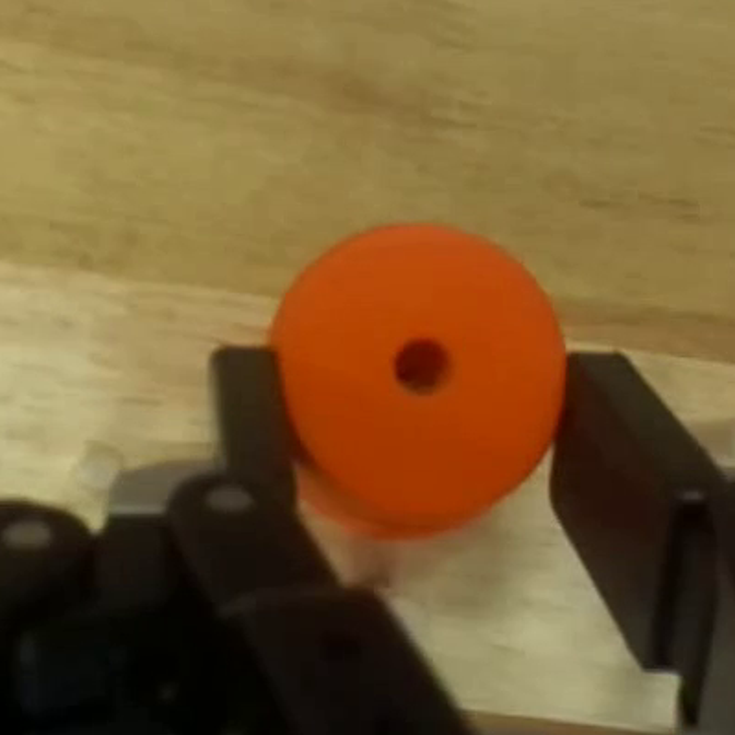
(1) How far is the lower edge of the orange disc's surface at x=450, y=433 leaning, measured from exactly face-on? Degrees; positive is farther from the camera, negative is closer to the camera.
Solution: -3
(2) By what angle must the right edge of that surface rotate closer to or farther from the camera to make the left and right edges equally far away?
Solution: turn it closer to the camera by 8°
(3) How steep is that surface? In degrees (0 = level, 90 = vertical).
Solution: 10°
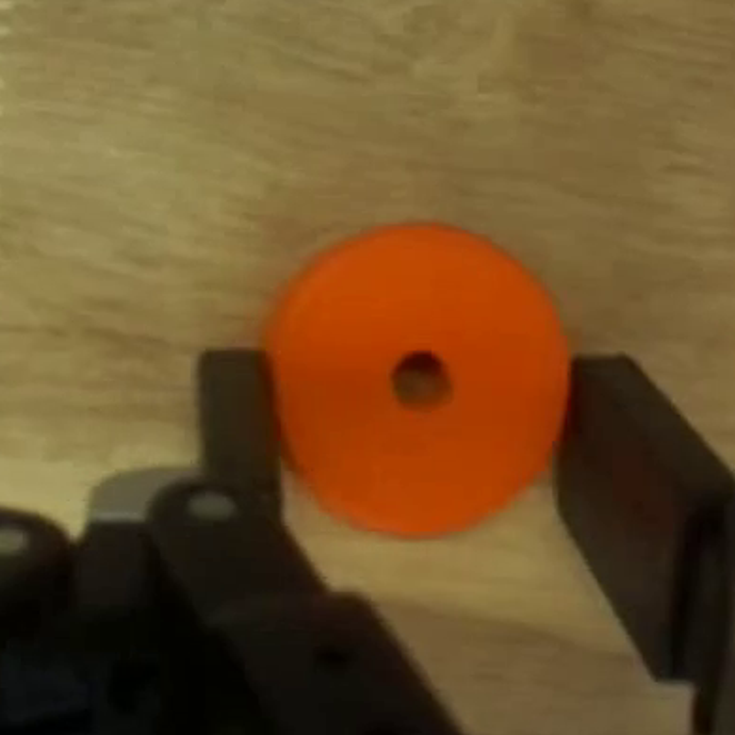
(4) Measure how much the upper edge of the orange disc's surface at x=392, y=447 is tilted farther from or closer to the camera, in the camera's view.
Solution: closer to the camera by 8°
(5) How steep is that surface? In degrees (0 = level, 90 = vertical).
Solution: 4°
